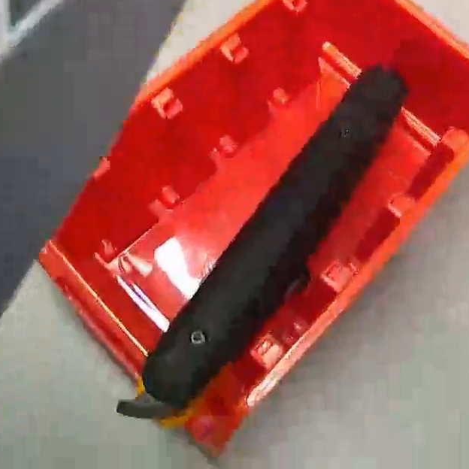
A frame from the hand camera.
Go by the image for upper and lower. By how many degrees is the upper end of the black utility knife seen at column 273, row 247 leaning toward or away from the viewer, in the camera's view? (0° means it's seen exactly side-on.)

away from the viewer by 31°

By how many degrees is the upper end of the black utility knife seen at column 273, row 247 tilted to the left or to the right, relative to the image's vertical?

to the right by 36°

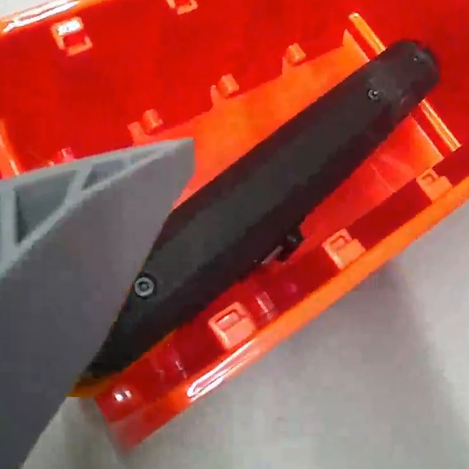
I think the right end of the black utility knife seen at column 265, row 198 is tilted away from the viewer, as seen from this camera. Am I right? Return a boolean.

true

